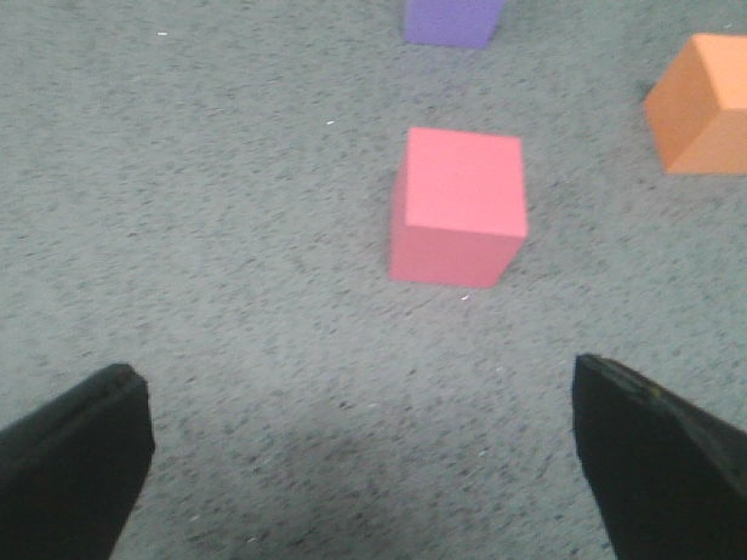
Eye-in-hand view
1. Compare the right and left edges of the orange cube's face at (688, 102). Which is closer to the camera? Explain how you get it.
Normal (right, down, forward): x=-0.99, y=-0.03, z=-0.14
Result: right
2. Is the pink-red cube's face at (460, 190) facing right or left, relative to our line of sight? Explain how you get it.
Normal (right, down, forward): x=0.10, y=-0.43, z=-0.90
Result: right
